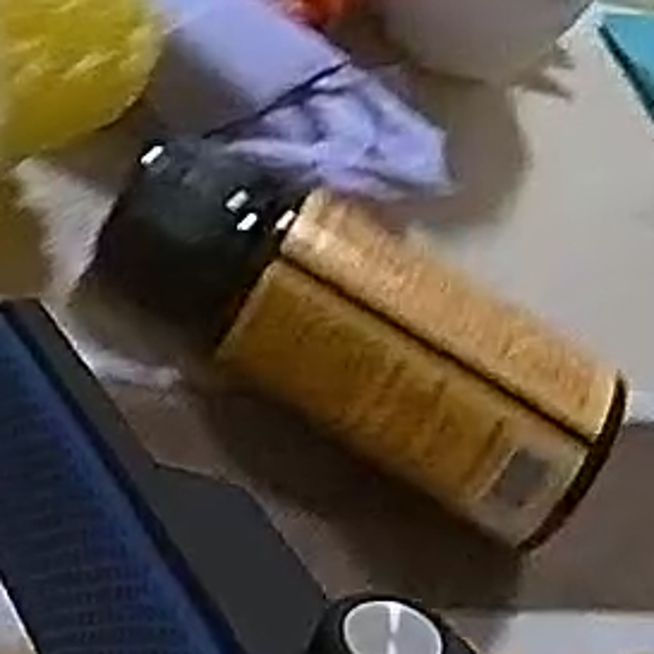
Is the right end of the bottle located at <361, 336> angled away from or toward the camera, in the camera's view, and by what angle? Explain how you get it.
Ends: right <591, 486>; left <124, 187>
Axis, left to right (right, down, forward): (0.85, 0.52, -0.04)
Result: toward by 1°

